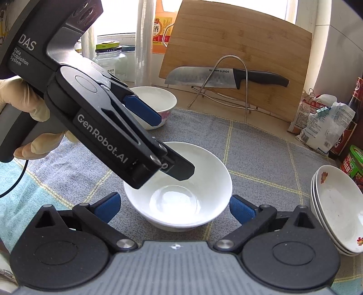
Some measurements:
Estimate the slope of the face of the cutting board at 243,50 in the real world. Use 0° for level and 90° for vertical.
67 deg.
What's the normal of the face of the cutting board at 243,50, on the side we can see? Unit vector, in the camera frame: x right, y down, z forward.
x=-0.32, y=0.22, z=-0.92
